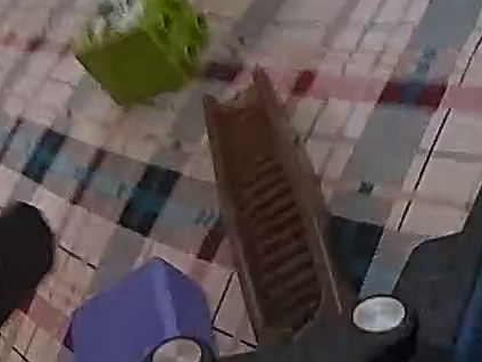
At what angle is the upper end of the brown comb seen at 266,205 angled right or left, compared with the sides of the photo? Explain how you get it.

Ends: upper 239,72; lower 303,335
Result: 14 deg left.

